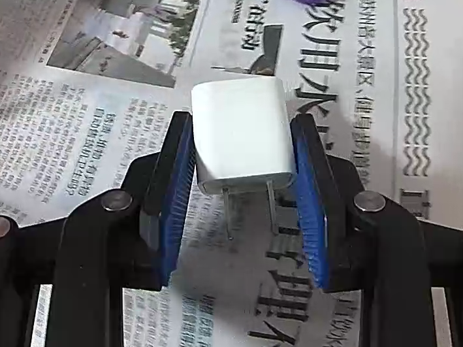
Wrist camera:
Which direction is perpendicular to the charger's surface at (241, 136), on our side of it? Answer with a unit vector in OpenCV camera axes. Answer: (-0.09, -0.18, -0.98)
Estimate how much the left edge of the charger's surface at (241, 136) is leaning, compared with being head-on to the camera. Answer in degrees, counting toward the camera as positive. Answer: -4
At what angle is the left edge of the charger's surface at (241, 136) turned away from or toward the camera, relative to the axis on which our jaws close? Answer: 4° away
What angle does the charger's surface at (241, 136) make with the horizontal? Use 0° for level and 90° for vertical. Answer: 3°
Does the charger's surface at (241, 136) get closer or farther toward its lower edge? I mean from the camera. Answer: closer
